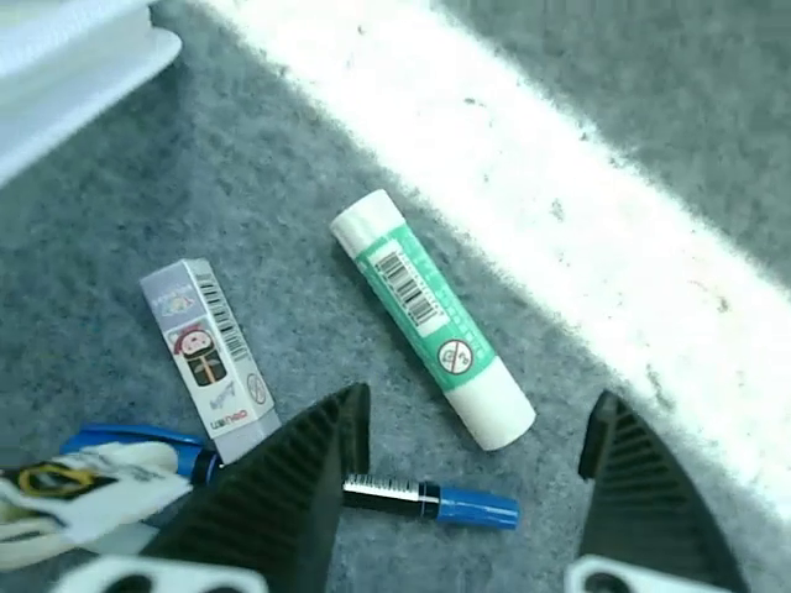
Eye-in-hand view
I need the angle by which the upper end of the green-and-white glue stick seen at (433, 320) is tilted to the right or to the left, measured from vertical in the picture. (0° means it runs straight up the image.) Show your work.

Ends: upper (353, 203); lower (515, 440)
Result: 34 degrees left

